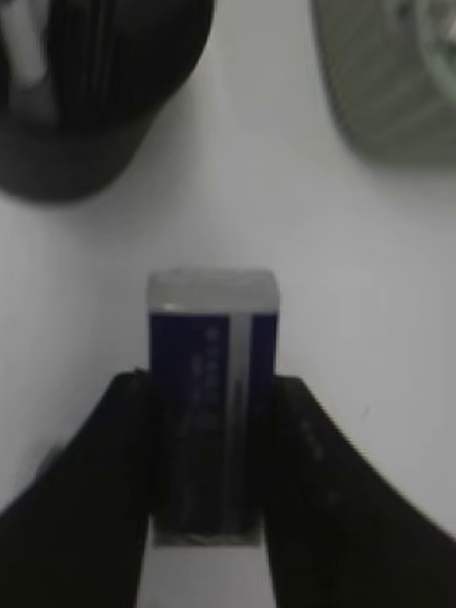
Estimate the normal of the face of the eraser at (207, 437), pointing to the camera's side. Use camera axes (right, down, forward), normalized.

x=0.06, y=0.38, z=-0.92

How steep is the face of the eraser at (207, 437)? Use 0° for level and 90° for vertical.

27°

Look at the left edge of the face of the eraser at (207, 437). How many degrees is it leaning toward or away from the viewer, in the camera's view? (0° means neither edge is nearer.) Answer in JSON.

{"direction": "toward", "degrees": 2}

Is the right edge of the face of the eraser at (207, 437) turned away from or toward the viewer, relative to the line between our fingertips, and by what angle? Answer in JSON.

{"direction": "away", "degrees": 1}

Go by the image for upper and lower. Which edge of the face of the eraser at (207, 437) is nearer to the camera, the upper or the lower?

the upper edge

